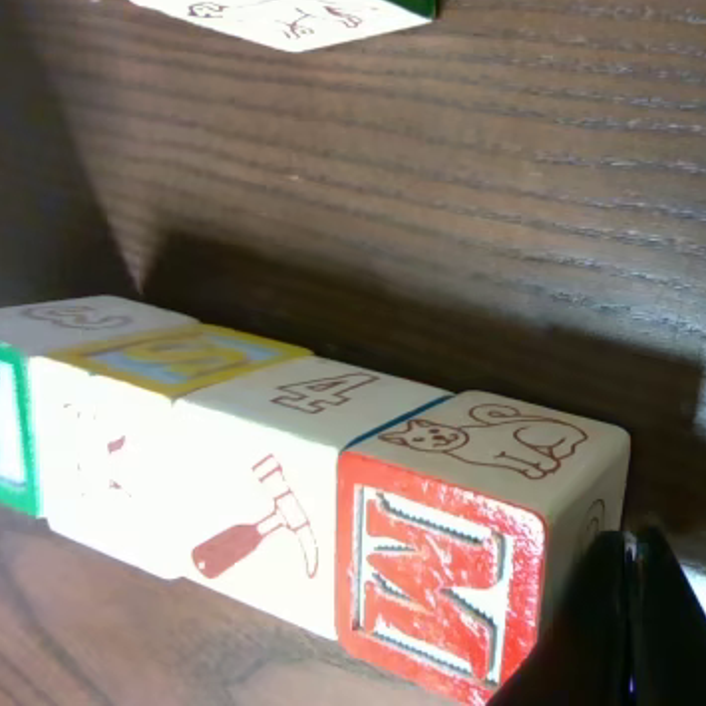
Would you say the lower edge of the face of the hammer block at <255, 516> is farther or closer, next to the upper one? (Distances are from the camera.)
farther
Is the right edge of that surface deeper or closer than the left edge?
closer
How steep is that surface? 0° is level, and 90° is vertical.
2 degrees
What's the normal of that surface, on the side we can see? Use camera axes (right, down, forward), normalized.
[-0.67, 0.17, -0.72]
